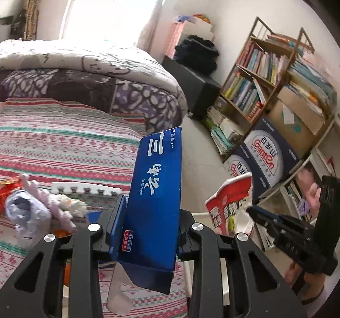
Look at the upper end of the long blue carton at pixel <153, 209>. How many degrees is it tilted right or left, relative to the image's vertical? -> Right by 7°
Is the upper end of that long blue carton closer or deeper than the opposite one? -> Deeper
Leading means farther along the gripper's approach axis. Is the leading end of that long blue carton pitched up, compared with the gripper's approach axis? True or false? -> True
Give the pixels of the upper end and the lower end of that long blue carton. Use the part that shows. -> <161, 125> and <142, 291>
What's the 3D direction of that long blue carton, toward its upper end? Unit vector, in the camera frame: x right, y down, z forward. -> x=0.04, y=-0.83, z=0.56
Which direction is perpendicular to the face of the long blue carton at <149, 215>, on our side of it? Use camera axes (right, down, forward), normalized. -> x=-0.33, y=-0.54, z=-0.78
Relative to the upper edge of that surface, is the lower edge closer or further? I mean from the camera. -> Closer
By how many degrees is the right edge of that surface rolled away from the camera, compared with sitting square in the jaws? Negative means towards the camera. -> -27
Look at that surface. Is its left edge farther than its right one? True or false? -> True
